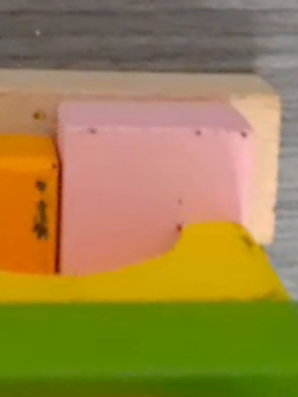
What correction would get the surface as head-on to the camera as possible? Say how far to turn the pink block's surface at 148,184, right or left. turn it 7 deg left
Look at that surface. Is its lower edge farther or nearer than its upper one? farther
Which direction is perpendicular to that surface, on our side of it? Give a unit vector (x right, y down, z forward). [0.11, 0.24, -0.96]
